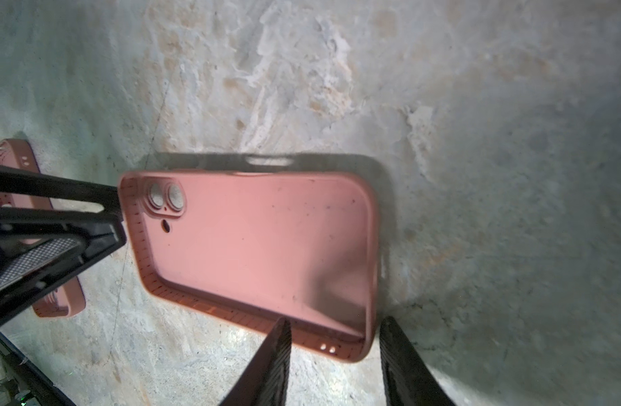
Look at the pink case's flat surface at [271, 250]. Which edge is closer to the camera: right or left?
Right

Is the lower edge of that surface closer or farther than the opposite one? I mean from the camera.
Farther

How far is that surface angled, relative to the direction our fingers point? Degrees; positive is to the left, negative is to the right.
23

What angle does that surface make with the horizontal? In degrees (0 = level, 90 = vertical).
1°

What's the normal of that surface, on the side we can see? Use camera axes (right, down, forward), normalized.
[-0.46, 0.21, -0.86]

